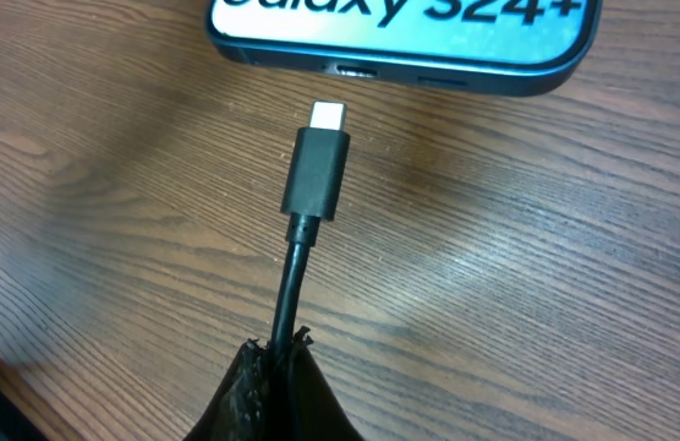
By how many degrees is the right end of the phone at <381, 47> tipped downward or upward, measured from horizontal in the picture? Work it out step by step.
Ends: right <585, 62>; left <207, 34>
Result: 4° down.

